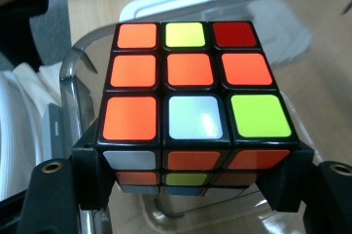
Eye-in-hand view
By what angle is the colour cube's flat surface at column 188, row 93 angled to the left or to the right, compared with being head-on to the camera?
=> Right by 7°
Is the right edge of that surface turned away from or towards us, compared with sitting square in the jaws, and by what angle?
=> Towards by 1°
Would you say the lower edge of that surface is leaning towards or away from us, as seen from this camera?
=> Towards
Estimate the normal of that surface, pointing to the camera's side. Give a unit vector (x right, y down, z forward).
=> x=0.05, y=-0.49, z=-0.87
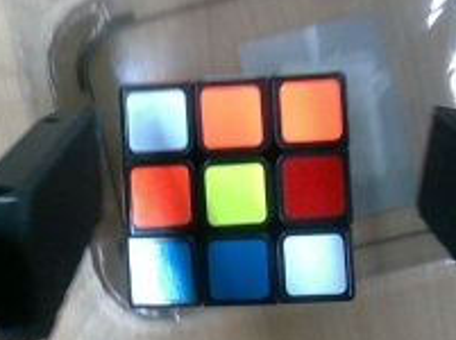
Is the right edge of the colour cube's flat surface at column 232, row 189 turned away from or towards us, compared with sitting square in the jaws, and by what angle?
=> Towards by 3°
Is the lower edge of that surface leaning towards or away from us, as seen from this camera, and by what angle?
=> Away by 6°
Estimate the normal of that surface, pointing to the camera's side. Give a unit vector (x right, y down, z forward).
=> x=-0.01, y=0.07, z=-1.00
